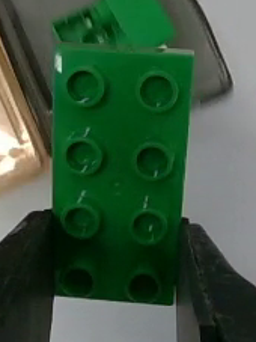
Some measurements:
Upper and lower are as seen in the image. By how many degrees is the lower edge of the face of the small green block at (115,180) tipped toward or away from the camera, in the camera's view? 15 deg away from the camera
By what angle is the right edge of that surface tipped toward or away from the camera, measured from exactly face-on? 4 deg toward the camera
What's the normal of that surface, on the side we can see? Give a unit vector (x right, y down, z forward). x=-0.05, y=0.24, z=-0.97
